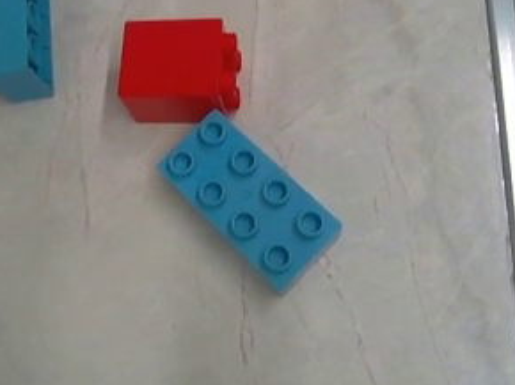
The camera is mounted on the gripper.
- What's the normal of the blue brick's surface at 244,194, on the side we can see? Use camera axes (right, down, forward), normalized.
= x=-0.09, y=-0.21, z=-0.97
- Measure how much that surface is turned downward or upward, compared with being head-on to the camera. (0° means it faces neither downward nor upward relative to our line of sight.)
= Up by 12 degrees
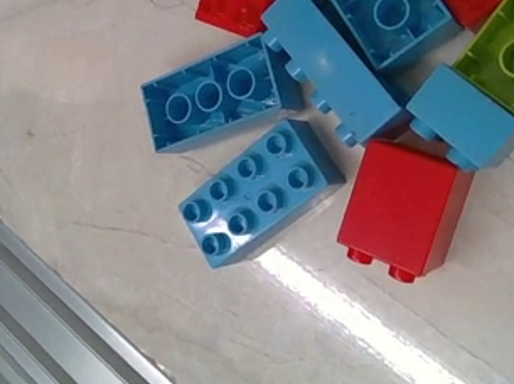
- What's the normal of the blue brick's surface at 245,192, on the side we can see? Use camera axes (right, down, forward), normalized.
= x=-0.48, y=0.01, z=-0.88
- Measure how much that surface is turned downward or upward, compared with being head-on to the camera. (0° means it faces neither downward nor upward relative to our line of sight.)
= Down by 1 degree
